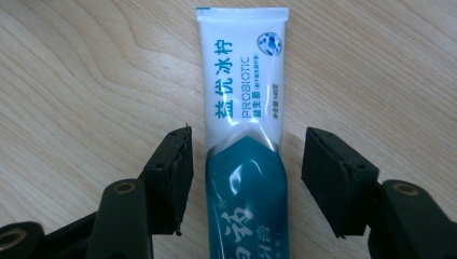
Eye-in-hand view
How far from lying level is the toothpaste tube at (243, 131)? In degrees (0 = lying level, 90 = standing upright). 5 deg
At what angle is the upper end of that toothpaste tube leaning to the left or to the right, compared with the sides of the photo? left by 2 deg
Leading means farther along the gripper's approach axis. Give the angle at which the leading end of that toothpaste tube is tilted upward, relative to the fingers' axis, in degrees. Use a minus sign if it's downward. 60
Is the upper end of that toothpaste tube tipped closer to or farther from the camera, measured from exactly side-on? farther
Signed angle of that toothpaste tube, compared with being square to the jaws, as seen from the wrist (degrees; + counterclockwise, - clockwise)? 1
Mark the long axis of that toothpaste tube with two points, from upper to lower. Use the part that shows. (238, 5) and (247, 258)
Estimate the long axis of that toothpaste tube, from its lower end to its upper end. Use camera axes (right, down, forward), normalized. x=-0.02, y=-0.98, z=0.21
